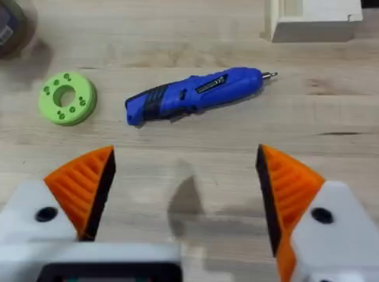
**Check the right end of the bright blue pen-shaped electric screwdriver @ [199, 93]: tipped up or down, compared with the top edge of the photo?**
Up.

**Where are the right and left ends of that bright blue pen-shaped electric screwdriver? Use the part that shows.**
[277, 73] and [125, 113]

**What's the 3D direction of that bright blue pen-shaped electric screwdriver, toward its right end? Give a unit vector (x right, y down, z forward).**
[0.97, -0.24, -0.07]

